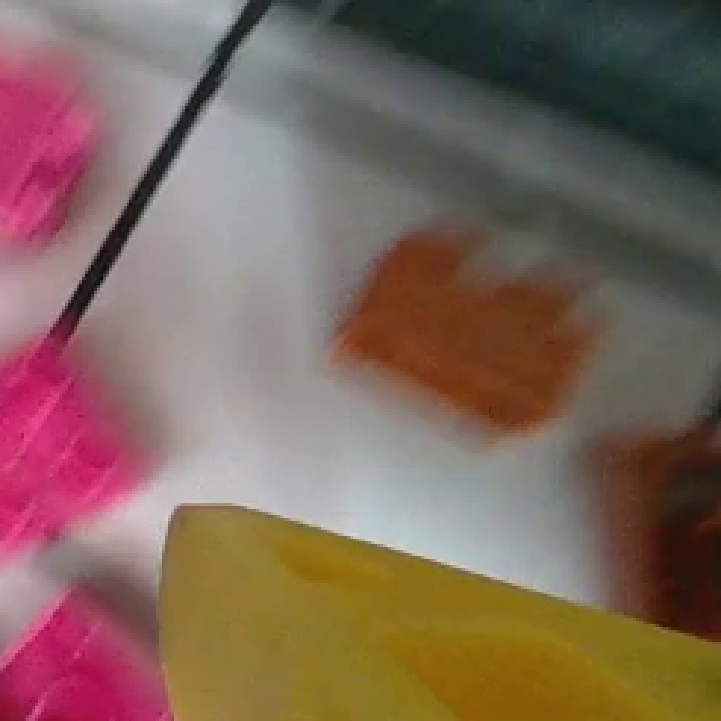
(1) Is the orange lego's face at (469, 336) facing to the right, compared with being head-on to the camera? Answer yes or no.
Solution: yes
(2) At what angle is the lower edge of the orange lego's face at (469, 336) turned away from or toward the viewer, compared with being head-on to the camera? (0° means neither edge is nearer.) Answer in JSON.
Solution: {"direction": "toward", "degrees": 8}
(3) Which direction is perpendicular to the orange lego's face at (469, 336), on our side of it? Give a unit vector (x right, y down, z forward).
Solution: x=0.12, y=-0.11, z=-0.99
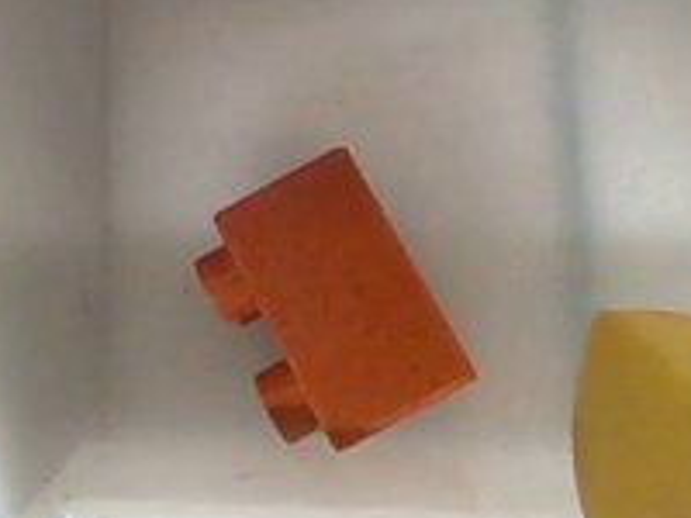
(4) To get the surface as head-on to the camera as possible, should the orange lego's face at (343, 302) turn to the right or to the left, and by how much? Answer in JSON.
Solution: {"turn": "right", "degrees": 2}
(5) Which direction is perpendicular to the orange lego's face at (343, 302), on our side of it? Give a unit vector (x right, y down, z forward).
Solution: x=-0.03, y=-0.05, z=-1.00
